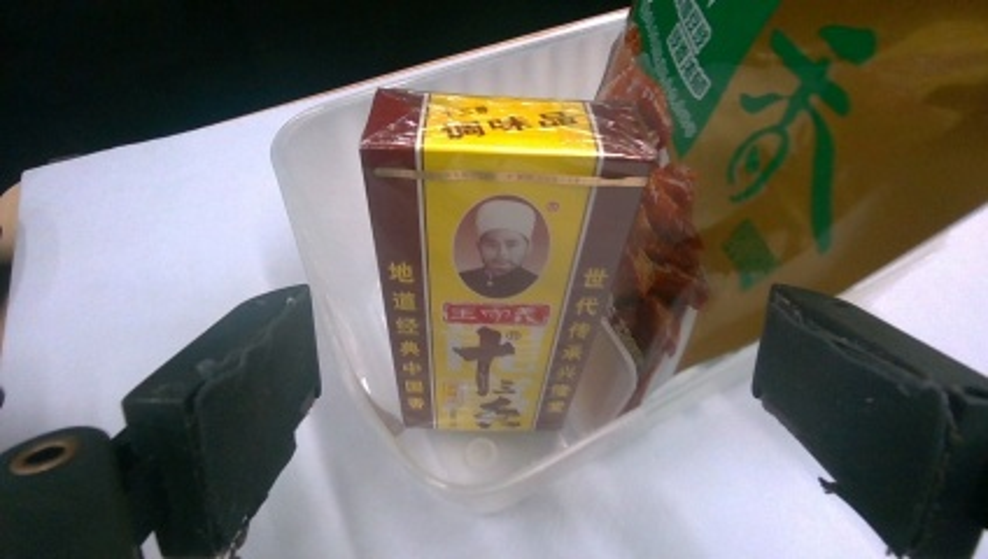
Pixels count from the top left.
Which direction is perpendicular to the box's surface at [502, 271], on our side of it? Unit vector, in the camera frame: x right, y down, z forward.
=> (0.01, 0.73, -0.68)
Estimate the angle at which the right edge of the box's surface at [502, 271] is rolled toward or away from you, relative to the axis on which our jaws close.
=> away by 1 deg
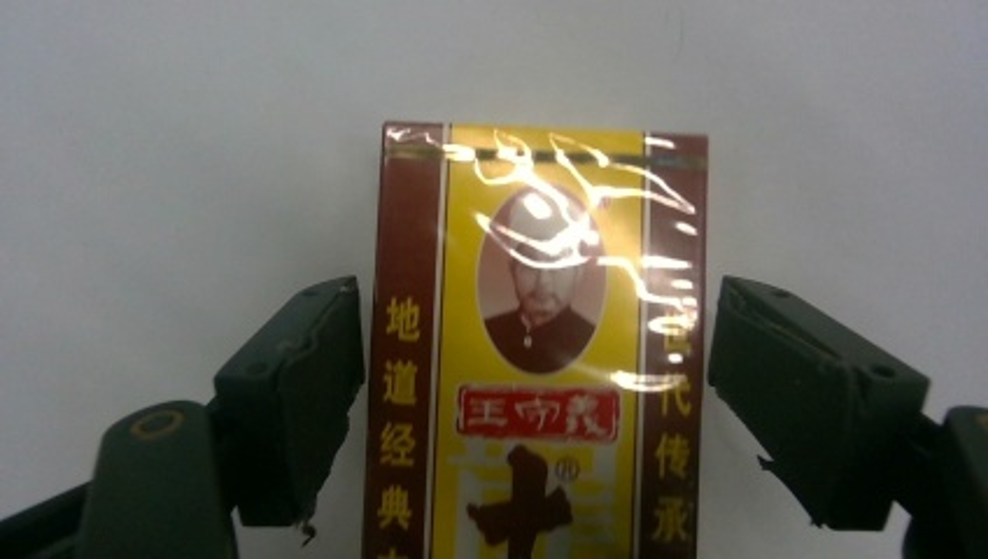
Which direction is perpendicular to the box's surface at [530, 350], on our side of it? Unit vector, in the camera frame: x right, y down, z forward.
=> (-0.01, -0.03, -1.00)
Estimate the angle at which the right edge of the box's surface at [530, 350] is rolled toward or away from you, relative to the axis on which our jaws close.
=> toward by 1 deg
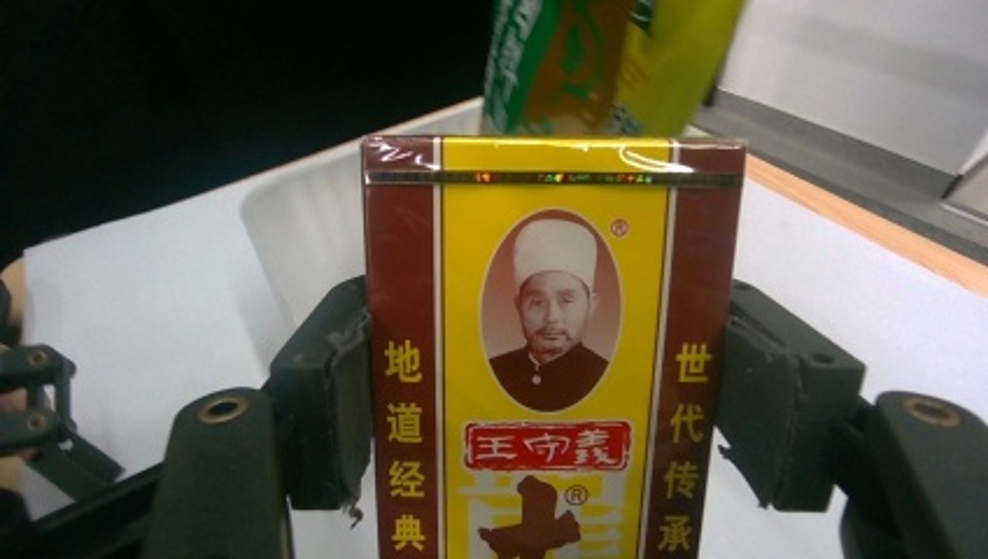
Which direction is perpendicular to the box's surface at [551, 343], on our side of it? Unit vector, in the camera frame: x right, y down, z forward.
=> (0.00, 0.19, -0.98)
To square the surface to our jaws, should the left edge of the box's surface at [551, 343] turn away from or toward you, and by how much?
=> 0 deg
